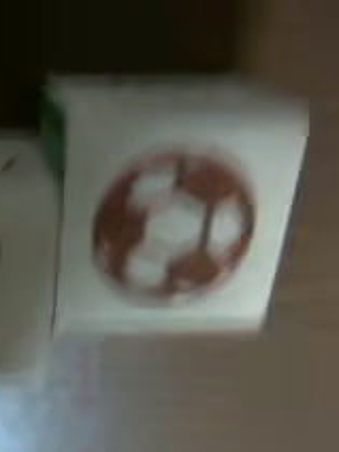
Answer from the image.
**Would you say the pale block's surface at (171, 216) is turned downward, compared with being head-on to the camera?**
Yes

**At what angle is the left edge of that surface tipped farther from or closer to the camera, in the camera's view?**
Closer by 17 deg

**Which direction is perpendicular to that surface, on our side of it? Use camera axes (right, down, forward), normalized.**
[0.28, 0.30, -0.91]

